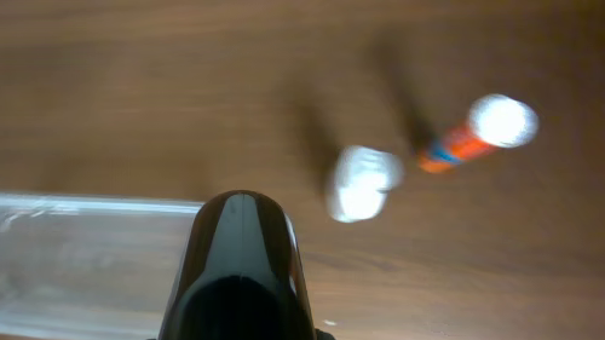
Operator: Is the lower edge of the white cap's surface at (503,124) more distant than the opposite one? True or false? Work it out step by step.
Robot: Normal (right, down, forward): [0.06, -0.18, -0.98]
Result: false
